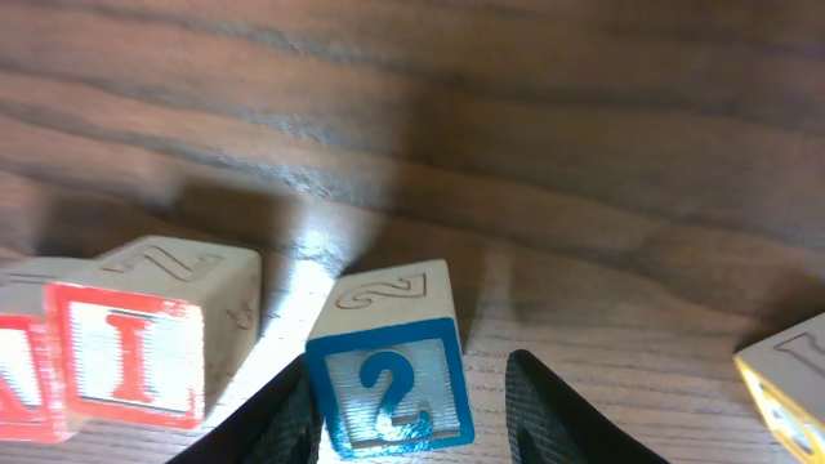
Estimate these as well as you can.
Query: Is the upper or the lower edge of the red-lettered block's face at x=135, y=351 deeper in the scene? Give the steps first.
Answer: Normal (right, down, forward): [-0.02, 0.25, -0.97]
Result: Lower.
